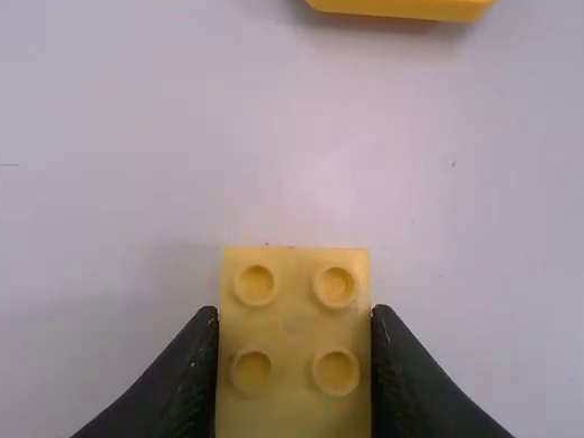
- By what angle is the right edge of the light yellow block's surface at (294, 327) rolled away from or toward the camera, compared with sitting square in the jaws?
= 1° toward.
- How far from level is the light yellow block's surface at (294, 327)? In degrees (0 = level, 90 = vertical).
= 5°.
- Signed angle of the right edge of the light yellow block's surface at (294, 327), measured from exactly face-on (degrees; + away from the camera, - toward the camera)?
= 0
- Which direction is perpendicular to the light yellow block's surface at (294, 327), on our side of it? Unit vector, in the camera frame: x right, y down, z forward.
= [-0.01, -0.20, -0.98]
